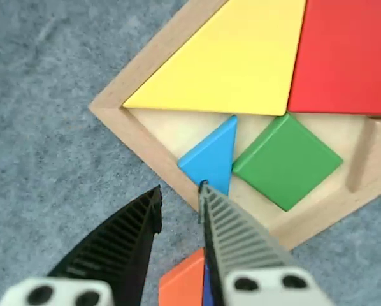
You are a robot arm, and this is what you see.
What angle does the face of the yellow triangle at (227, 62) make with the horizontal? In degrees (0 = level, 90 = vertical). 1°
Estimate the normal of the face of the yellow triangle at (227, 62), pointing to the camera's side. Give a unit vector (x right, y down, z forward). x=-0.01, y=0.38, z=-0.93
